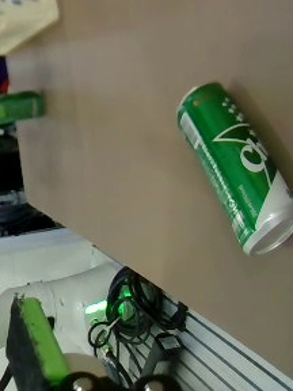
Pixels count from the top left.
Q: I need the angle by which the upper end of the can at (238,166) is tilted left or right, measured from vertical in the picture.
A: left by 28°
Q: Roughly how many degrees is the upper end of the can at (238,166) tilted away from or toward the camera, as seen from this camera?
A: away from the camera by 27°
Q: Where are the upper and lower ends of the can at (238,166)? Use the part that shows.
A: (193,89) and (276,247)
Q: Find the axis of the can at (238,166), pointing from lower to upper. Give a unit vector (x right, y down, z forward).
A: (-0.35, -0.80, 0.48)
